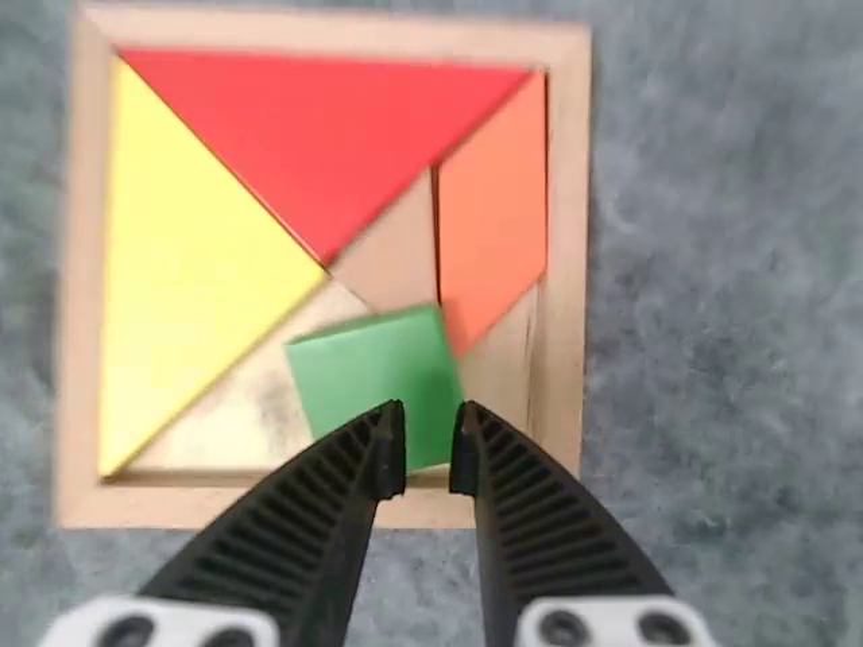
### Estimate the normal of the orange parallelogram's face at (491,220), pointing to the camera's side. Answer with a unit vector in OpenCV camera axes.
x=-0.01, y=0.01, z=-1.00

